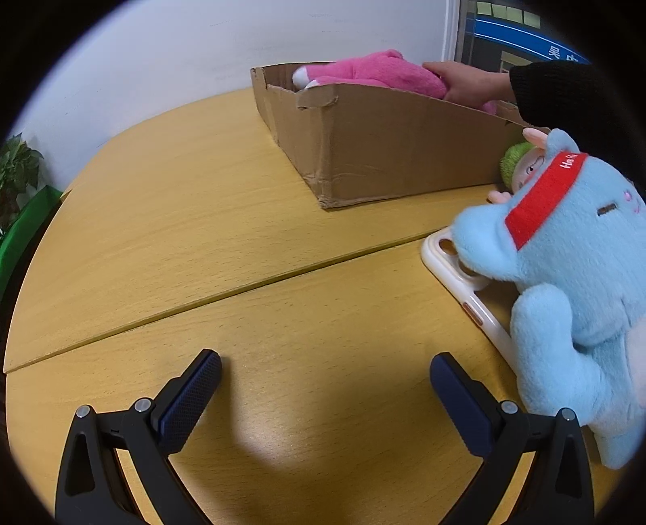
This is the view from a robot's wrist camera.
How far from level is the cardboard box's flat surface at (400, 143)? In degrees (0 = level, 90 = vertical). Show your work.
Normal (right, down, forward): (0.36, 0.75, -0.56)
Up: (0.00, -0.64, -0.77)
Result: 87 deg
